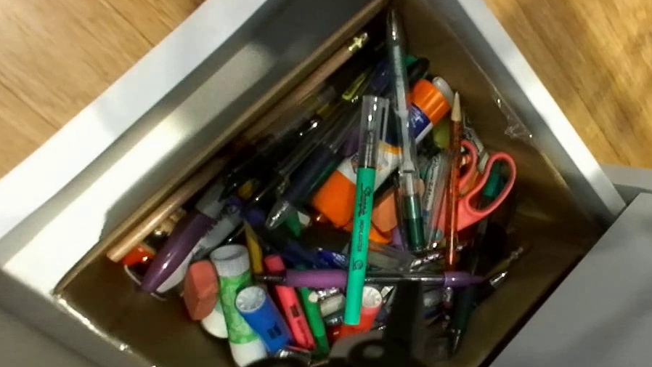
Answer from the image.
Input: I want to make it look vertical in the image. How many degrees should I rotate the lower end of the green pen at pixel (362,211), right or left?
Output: turn it 6 deg right
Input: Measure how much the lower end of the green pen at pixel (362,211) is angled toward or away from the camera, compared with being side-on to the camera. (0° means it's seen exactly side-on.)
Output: 0 deg
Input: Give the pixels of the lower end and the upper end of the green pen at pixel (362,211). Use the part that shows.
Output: (351,325) and (373,96)
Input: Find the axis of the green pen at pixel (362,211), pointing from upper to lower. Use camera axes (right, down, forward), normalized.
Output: (-0.11, 0.99, -0.04)
